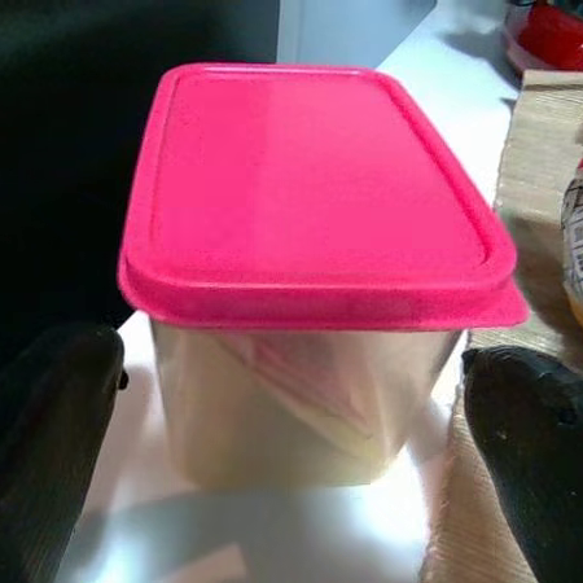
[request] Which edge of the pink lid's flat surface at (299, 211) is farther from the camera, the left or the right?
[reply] right
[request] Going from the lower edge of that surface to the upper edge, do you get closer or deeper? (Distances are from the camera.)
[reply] deeper
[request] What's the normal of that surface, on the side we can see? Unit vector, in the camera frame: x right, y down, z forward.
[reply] [0.09, -0.76, -0.65]
